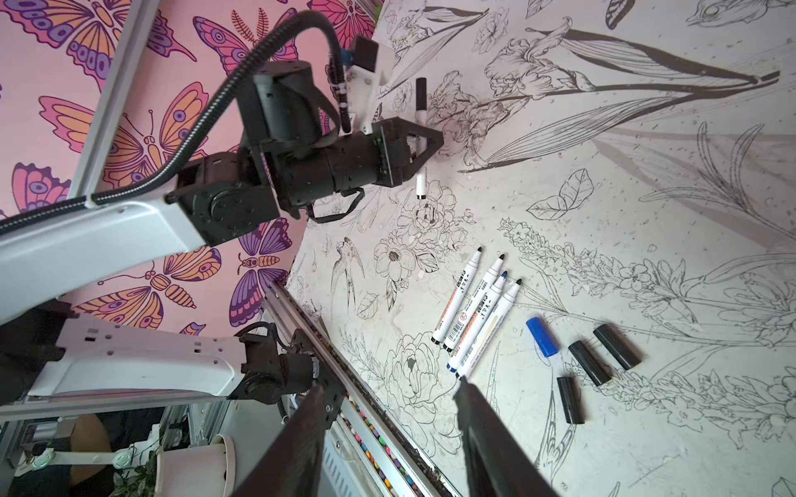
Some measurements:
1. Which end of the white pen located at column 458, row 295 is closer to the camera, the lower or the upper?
Upper.
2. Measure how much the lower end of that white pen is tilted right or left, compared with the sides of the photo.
Left by 26°.
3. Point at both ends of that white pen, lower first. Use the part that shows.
column 435, row 343 and column 481, row 247
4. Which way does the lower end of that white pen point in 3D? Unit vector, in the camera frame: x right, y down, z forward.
[-0.43, 0.90, 0.09]
